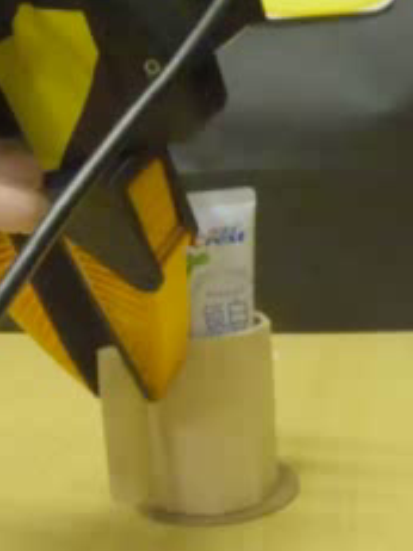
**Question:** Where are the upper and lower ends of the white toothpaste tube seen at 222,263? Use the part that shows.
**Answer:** 225,188 and 220,338

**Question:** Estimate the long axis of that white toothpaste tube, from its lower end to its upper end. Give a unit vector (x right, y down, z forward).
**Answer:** [0.02, -0.99, -0.10]

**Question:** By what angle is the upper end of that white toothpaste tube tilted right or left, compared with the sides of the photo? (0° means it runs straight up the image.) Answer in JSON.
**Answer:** {"direction": "right", "degrees": 2}

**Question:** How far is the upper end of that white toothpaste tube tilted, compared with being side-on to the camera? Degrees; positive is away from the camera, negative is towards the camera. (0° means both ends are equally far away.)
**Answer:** -5

